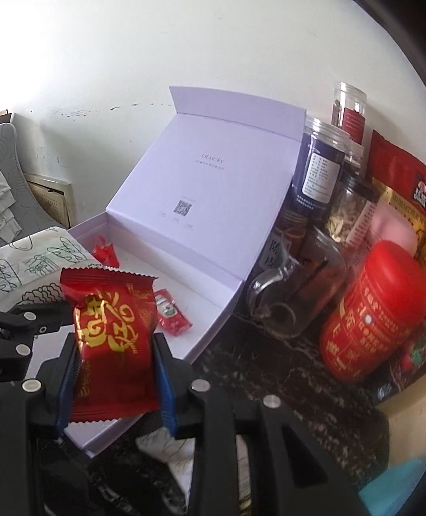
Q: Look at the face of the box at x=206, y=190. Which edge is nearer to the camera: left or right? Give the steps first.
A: Normal (right, down, forward): [-0.14, -0.34, -0.93]
Result: Right.
